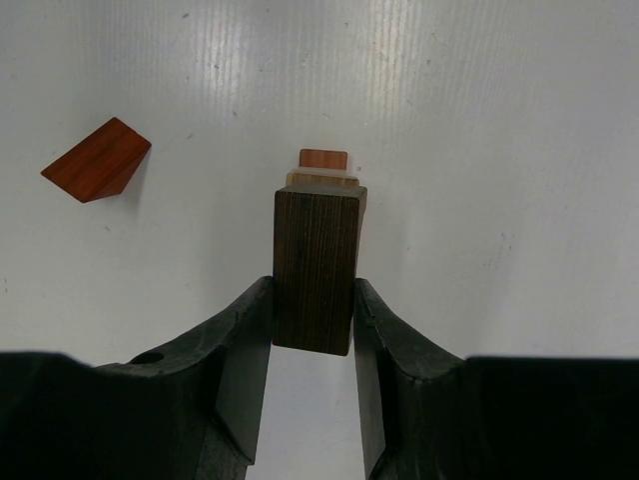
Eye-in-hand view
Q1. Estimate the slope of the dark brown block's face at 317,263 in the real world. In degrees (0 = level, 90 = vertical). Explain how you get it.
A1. Normal (right, down, forward): [-0.11, 0.28, -0.95]
Up: [-0.03, 0.25, -0.97]
Result: 5 degrees

